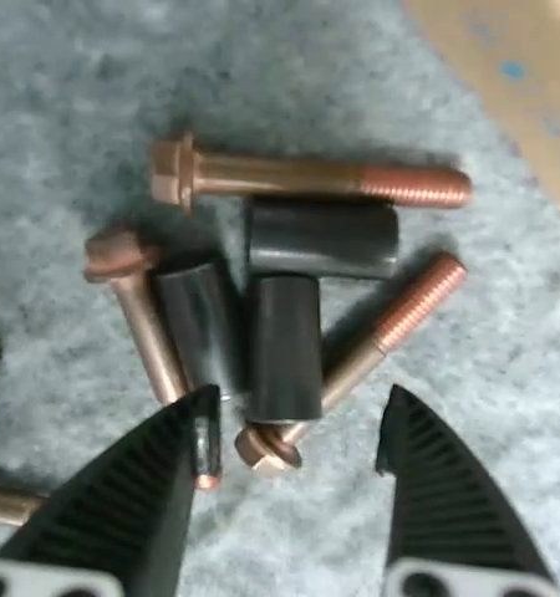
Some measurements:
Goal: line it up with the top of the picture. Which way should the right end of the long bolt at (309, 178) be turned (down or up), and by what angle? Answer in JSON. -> {"turn": "up", "degrees": 4}
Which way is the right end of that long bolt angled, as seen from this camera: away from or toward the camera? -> away
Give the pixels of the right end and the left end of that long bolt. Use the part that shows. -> (473, 189) and (151, 168)
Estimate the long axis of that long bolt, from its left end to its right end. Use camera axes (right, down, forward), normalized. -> x=0.99, y=0.03, z=0.16
